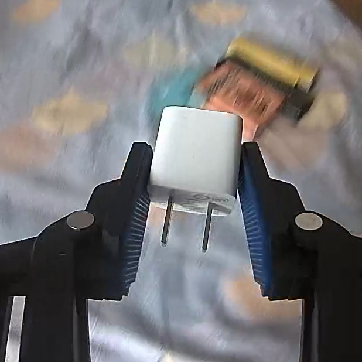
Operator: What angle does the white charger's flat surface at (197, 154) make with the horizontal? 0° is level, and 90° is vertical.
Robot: 13°.
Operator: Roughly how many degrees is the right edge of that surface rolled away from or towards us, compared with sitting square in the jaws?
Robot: Away from us by 1°.
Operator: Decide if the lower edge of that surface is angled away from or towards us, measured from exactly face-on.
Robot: Towards us.
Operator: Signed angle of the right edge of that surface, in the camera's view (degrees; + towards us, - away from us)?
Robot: -3
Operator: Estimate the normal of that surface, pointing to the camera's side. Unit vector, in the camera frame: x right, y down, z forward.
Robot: [0.00, -0.29, -0.96]
